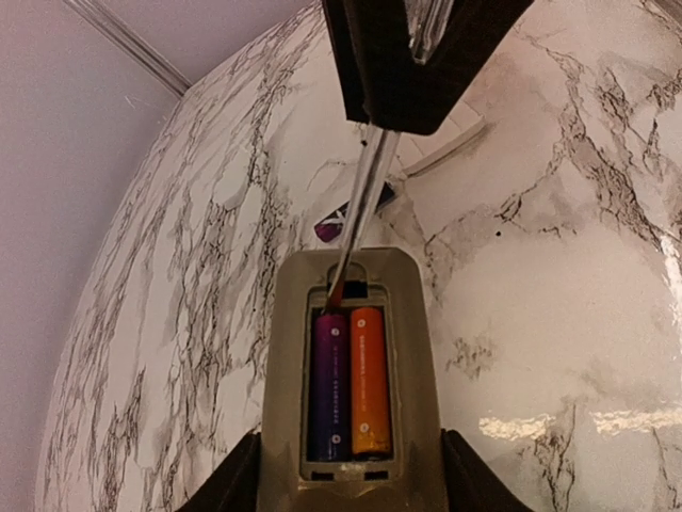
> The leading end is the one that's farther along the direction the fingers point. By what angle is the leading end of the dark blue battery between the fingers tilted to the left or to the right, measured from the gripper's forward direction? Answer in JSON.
{"direction": "none", "degrees": 0}
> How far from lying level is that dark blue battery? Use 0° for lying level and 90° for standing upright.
4°.
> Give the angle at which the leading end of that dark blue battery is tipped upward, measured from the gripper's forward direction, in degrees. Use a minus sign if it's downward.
29
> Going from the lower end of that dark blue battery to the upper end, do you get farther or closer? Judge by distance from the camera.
Farther.
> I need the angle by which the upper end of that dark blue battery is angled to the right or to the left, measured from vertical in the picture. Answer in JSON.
{"direction": "right", "degrees": 1}
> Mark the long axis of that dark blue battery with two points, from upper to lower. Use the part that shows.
column 331, row 314 and column 328, row 461
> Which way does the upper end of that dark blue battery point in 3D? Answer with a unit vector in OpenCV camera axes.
x=0.01, y=-0.78, z=0.62
